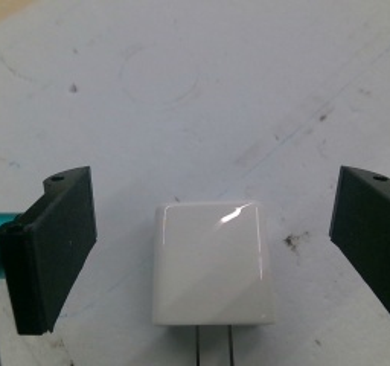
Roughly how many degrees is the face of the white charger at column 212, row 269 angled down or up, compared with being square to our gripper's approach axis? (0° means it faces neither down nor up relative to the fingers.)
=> Up by 44 deg
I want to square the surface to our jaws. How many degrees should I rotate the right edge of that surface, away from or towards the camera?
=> Turn it away from the camera by 3 deg
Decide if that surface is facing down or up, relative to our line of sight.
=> Up
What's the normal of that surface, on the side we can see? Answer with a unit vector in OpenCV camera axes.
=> x=-0.03, y=-0.45, z=-0.89
